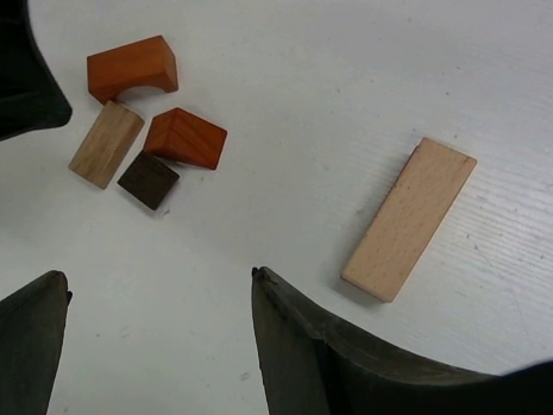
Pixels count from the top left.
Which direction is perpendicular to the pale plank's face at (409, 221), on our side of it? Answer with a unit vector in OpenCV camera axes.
[-0.13, -0.20, -0.97]
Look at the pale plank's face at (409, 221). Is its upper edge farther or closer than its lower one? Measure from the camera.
farther
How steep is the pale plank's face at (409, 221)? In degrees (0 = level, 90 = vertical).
0°
